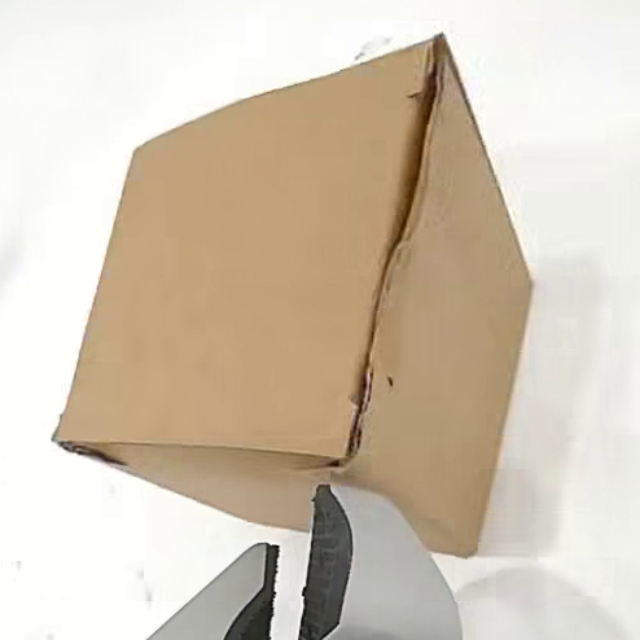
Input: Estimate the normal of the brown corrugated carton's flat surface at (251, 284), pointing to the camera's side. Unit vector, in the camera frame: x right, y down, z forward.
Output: (-0.48, -0.44, -0.76)
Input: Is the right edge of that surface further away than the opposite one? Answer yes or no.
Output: No
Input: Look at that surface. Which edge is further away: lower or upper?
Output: The upper edge
